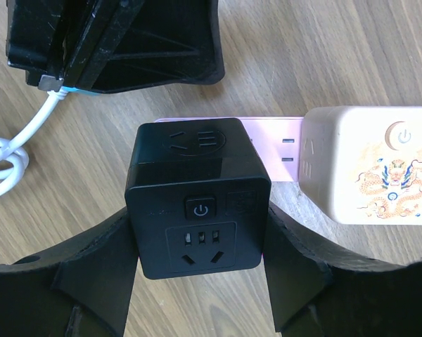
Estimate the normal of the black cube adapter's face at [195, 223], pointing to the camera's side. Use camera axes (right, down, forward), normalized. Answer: x=0.09, y=0.53, z=-0.84
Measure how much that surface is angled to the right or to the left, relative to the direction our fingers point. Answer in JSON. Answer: {"direction": "right", "degrees": 6}
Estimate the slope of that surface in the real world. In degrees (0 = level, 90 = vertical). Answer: 23 degrees
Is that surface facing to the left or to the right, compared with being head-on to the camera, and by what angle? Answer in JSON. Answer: {"direction": "right", "degrees": 4}
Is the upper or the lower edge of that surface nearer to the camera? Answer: upper
